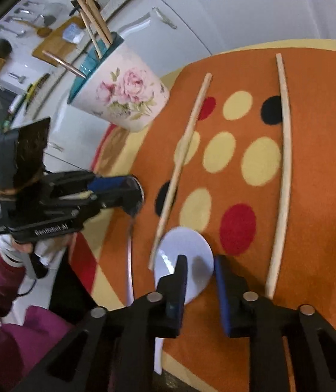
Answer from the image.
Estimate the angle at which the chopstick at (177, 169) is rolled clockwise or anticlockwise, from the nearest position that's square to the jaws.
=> clockwise by 15°
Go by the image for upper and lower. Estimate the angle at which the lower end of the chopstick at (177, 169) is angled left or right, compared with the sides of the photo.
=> left by 17°
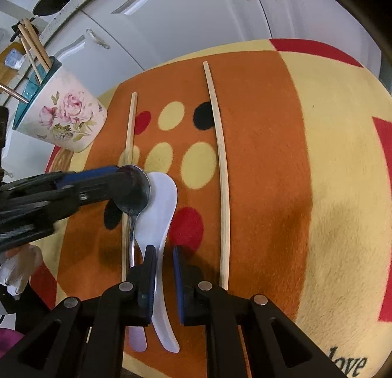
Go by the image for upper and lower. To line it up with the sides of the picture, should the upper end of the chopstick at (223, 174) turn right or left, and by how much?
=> turn it right by 4°
